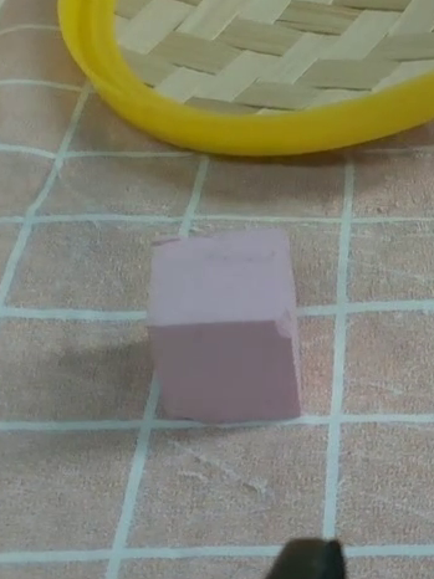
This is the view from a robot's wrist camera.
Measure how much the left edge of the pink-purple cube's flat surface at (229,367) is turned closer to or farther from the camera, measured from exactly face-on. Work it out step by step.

Normal (right, down, forward): (-0.08, 0.67, -0.74)
Result: 6° farther

